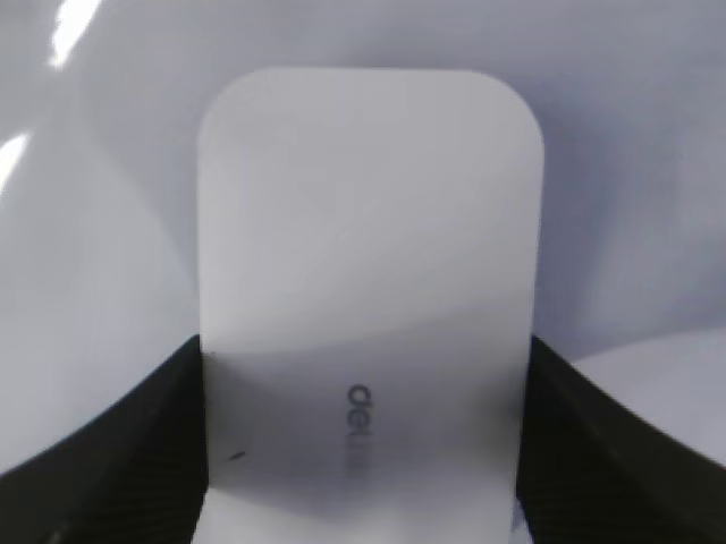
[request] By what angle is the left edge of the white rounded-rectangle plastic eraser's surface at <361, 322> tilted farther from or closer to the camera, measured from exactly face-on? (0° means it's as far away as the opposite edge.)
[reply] Farther from the camera by 1°
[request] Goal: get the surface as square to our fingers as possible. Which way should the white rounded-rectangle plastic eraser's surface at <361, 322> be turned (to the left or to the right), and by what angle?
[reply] Turn it to the right by 2°
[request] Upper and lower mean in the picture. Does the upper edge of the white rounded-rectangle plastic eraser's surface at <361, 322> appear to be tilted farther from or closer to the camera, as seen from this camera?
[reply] Closer to the camera
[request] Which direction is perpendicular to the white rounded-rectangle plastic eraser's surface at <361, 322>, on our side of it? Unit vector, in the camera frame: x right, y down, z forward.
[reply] x=-0.02, y=0.24, z=-0.97
